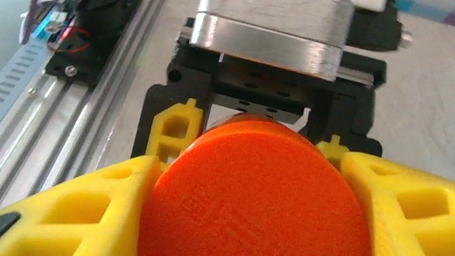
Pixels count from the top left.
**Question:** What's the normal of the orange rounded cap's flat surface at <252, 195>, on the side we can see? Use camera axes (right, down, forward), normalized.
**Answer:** x=-0.05, y=-0.03, z=-1.00

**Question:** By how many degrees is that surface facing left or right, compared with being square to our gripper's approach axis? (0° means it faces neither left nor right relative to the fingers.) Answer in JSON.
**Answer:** {"direction": "left", "degrees": 1}

